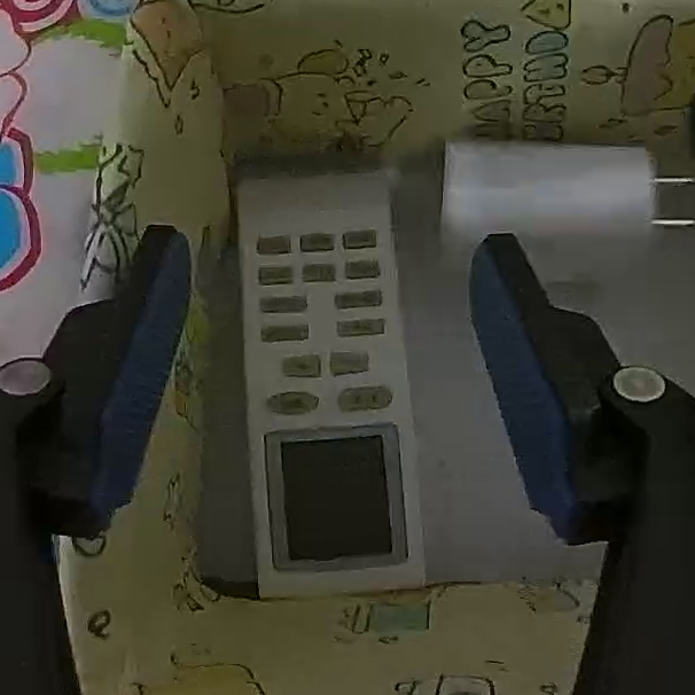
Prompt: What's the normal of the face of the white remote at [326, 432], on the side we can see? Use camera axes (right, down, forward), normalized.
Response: [0.04, -0.10, -0.99]

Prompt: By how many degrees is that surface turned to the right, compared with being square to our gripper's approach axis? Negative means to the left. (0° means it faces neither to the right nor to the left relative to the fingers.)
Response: 0

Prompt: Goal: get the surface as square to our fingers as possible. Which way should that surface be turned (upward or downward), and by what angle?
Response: turn it downward by 44 degrees

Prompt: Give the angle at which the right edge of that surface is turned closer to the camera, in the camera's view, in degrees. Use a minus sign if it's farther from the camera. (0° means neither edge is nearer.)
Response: -1

